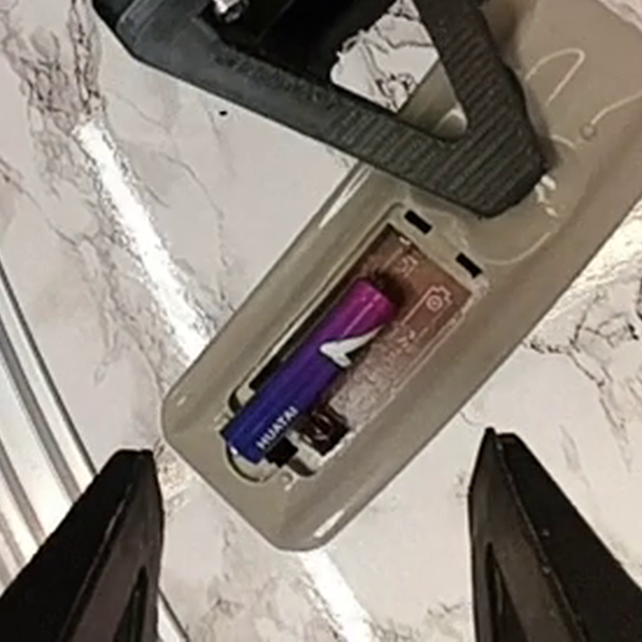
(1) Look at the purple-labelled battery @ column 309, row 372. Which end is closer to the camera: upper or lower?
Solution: Upper.
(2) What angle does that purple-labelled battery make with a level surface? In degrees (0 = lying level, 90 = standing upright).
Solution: 0°.
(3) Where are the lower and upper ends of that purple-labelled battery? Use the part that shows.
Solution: column 234, row 450 and column 382, row 293
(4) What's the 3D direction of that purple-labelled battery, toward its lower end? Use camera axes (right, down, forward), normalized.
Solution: x=-0.66, y=0.73, z=0.17
